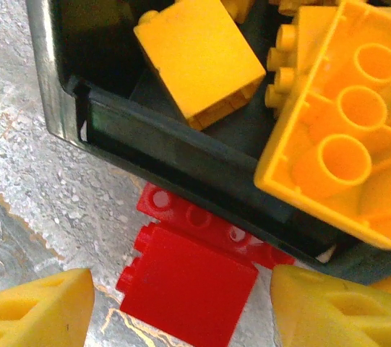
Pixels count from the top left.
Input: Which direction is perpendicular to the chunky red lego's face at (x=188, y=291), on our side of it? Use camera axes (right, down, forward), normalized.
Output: x=-0.01, y=-0.09, z=-1.00
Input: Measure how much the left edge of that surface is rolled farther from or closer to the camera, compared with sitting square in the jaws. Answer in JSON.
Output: {"direction": "farther", "degrees": 3}
